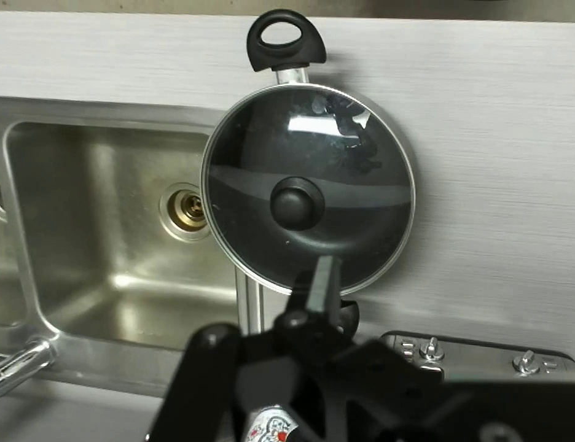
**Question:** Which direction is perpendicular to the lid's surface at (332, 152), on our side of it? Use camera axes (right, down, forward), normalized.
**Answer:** (-0.33, 0.33, -0.88)

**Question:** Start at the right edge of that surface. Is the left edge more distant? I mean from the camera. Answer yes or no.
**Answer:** Yes.

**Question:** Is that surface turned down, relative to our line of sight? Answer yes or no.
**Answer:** Yes.

